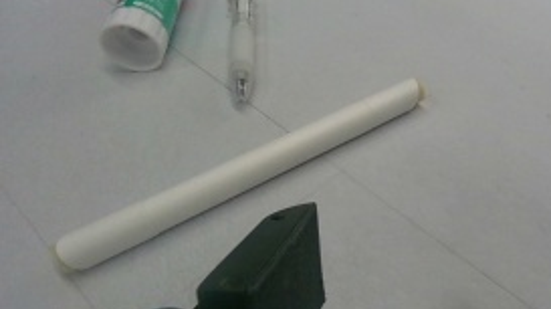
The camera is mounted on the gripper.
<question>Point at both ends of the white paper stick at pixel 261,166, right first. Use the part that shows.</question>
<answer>422,89 and 60,262</answer>
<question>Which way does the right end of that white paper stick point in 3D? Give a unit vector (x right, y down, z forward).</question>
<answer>(0.88, -0.45, 0.18)</answer>
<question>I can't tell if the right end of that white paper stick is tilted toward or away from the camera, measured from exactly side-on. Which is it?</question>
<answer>away from the camera</answer>
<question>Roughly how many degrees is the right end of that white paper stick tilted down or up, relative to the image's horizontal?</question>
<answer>up by 26 deg</answer>
